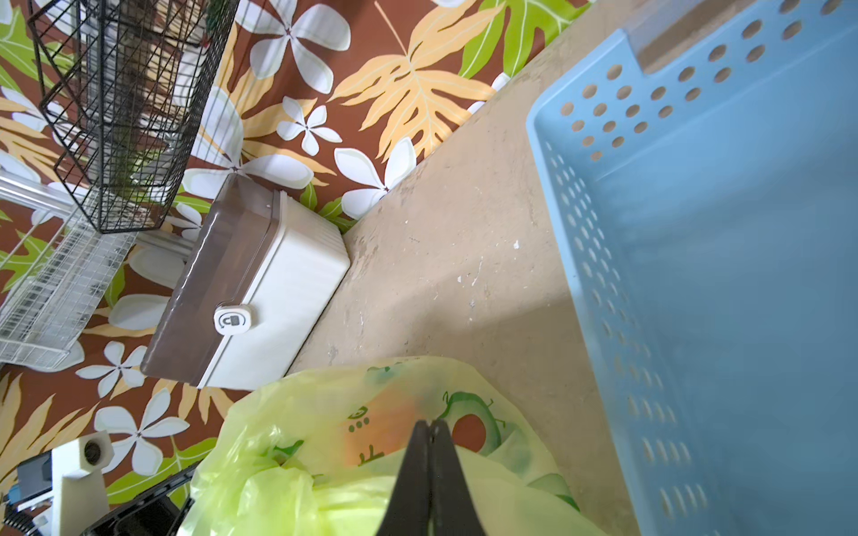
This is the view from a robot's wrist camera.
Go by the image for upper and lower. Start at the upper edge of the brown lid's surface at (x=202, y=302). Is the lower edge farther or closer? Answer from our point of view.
farther
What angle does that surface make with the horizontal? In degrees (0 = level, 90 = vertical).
87 degrees
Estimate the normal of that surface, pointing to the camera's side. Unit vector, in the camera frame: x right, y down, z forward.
[0.34, 0.47, -0.82]
